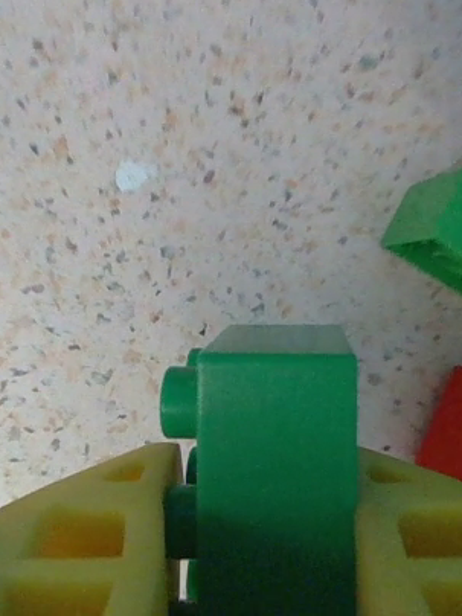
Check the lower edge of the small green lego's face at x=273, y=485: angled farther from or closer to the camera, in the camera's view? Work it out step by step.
Normal (right, down, forward): [-0.02, 0.11, -0.99]
Result: Farther from the camera
